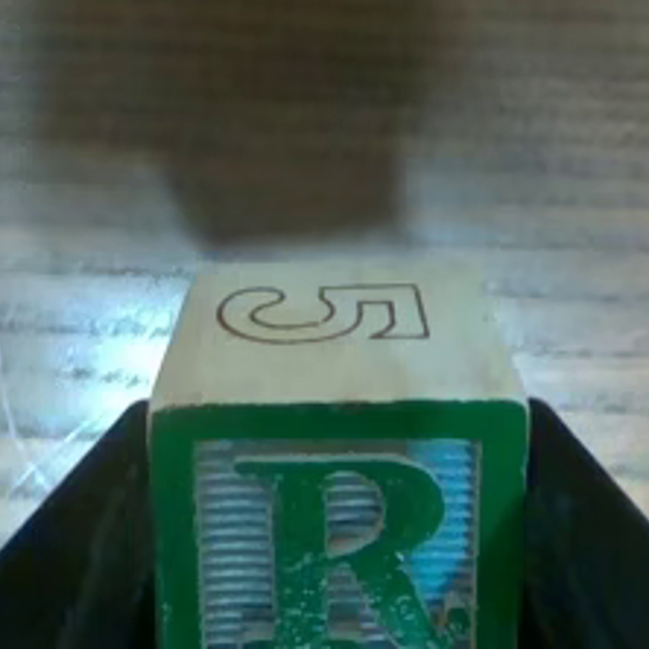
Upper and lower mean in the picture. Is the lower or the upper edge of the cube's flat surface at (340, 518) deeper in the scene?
the lower edge

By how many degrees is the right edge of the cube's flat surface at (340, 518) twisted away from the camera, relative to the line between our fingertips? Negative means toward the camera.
2

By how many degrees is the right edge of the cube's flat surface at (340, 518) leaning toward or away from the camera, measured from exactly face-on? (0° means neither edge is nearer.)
3 degrees away from the camera

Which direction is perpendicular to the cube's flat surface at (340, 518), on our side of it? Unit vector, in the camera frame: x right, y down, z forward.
[0.04, 0.33, -0.94]

